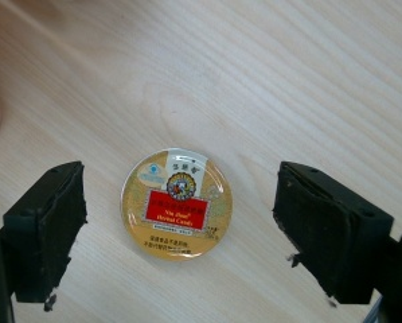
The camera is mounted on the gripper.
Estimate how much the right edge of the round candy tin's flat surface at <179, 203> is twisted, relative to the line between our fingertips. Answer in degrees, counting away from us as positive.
3
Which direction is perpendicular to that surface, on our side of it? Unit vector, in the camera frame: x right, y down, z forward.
[0.21, -0.04, -0.98]
